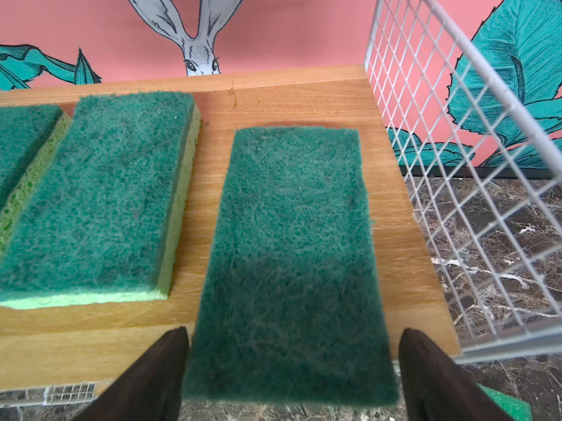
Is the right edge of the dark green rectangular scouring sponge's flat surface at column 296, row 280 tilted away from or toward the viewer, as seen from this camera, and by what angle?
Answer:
2 deg toward
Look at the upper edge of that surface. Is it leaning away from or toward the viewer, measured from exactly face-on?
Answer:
away
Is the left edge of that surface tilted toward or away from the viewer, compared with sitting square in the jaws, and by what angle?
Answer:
3 deg away
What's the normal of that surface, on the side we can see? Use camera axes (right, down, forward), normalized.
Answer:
[-0.08, -0.49, -0.87]
